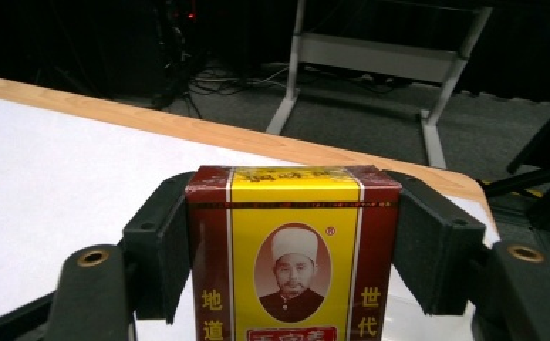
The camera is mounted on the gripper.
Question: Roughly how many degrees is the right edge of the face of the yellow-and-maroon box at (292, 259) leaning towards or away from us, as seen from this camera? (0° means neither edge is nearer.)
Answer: Away from us by 8 degrees.

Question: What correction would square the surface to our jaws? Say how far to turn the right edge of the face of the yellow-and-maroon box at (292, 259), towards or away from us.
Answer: Turn it towards us by 2 degrees.

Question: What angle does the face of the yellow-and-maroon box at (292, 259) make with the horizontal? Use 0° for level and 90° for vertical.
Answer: 61 degrees.

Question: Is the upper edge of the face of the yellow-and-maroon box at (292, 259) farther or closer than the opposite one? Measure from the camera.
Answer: Closer.

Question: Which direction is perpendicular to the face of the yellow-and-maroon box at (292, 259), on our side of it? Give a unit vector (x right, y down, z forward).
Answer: (0.07, 0.24, -0.97)

